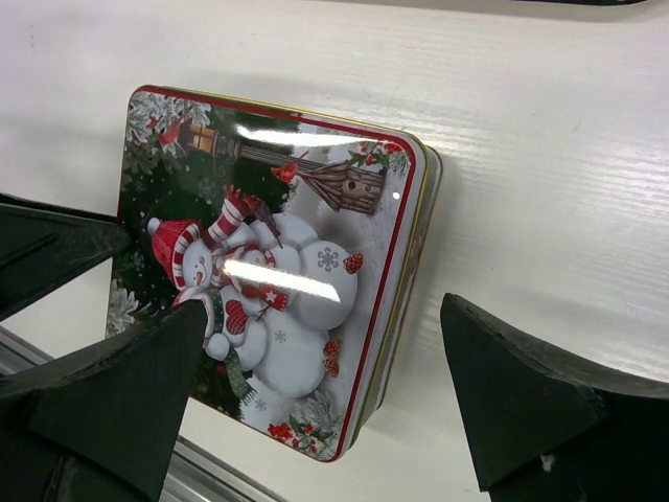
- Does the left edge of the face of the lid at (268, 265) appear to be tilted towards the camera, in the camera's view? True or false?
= False
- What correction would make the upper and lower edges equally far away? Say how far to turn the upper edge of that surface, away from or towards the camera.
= Turn it 8 degrees away from the camera
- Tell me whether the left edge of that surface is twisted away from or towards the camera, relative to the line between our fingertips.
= Away
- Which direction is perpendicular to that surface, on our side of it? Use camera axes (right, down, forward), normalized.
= x=-0.33, y=0.09, z=-0.94
